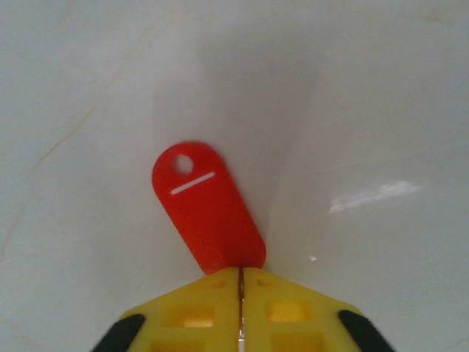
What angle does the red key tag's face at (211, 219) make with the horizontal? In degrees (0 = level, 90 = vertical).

3°

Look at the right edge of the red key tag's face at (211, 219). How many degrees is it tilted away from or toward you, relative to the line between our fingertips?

0°

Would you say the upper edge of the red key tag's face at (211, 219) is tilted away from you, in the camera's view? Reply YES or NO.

NO

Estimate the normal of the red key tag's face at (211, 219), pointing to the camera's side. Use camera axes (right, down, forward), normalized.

x=-0.02, y=0.29, z=-0.96

